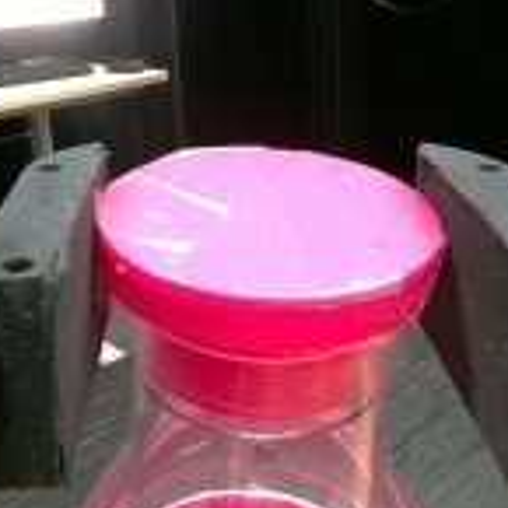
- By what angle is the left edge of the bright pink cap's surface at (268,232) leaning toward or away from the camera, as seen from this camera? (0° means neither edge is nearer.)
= toward by 6°
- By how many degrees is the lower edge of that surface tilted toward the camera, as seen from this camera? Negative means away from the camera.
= 64
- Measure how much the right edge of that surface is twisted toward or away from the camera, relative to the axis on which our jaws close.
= 0°
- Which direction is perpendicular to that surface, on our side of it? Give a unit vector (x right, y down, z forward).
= (0.04, -0.89, -0.46)
